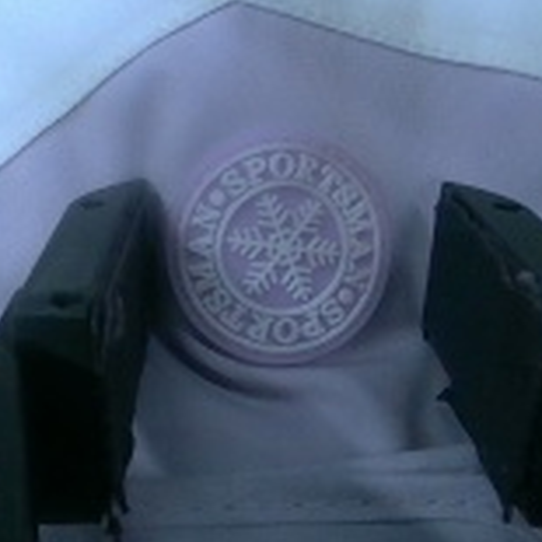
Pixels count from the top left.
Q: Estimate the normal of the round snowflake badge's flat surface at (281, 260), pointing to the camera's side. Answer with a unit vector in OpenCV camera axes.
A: (0.08, -0.03, -1.00)
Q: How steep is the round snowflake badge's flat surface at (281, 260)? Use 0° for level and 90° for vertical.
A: 16°
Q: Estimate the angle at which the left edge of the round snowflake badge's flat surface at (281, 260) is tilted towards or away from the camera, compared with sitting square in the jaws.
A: 0°
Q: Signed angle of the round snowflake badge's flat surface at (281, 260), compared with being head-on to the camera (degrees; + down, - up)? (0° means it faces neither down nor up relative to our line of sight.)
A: -2
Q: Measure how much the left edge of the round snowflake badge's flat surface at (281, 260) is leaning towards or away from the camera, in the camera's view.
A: 5° towards
